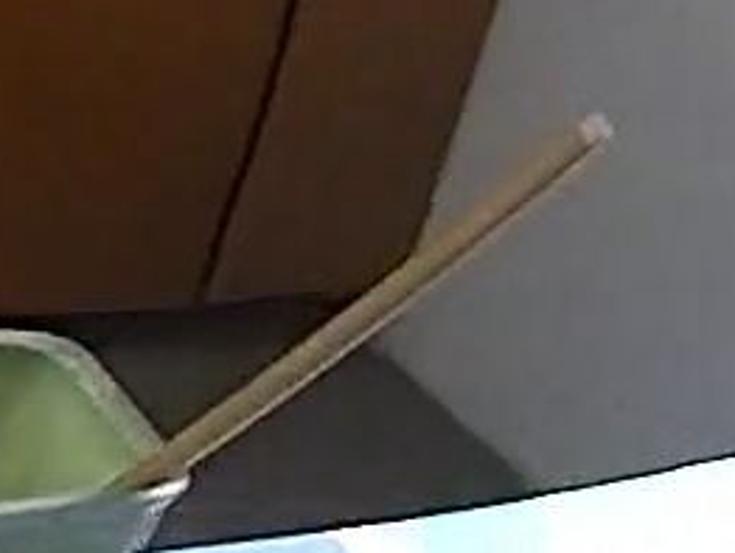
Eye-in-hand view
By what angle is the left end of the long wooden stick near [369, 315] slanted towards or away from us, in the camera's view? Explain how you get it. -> Ends: left [119, 498]; right [606, 119]
Axis, right to left (right, down, forward): (-0.79, 0.57, 0.23)
Result: away from us by 14°
